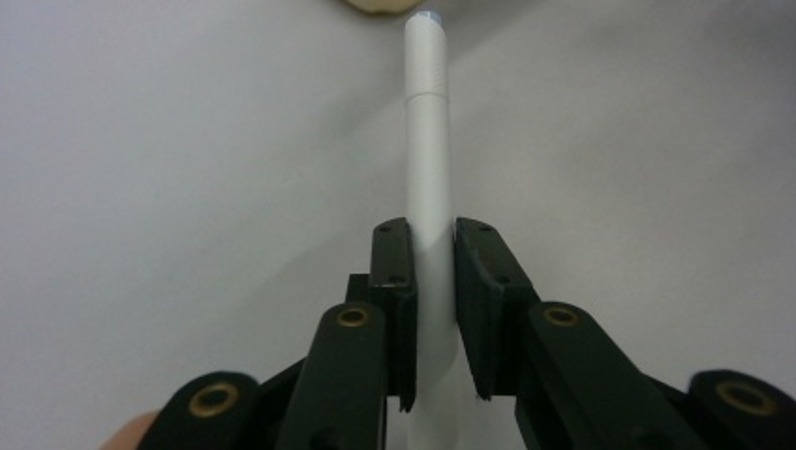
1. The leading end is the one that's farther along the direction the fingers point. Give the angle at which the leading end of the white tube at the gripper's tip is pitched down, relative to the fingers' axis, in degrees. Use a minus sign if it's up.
-61
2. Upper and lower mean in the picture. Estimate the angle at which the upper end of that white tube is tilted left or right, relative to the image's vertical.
Left by 2°.
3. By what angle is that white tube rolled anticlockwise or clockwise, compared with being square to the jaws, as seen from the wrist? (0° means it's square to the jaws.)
Anticlockwise by 2°.
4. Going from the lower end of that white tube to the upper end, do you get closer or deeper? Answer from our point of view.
Deeper.
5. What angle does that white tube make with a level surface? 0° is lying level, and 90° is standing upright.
12°.
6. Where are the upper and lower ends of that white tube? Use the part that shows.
[422, 13] and [441, 449]
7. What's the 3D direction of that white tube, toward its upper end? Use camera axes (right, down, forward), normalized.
(-0.03, -0.98, 0.20)
